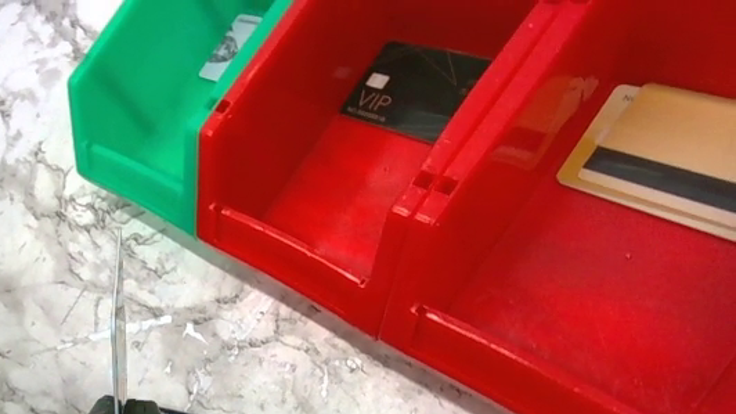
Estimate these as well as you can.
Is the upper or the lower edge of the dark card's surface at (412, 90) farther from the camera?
upper
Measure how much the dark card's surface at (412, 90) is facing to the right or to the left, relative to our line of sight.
left by 14°
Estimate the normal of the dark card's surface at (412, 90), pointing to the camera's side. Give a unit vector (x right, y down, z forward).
[-0.22, -0.50, -0.84]
